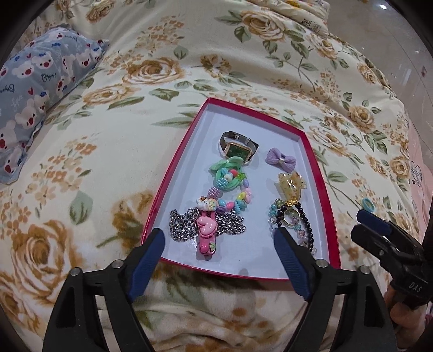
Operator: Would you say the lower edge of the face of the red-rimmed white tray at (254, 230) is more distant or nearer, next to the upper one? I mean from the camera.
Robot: Nearer
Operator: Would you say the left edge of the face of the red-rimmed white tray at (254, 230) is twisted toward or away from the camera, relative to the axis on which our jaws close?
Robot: Toward
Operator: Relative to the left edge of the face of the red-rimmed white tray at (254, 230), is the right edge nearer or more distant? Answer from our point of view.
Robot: More distant
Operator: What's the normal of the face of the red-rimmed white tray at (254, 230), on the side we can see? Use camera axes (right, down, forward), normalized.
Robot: x=0.23, y=-0.62, z=-0.75
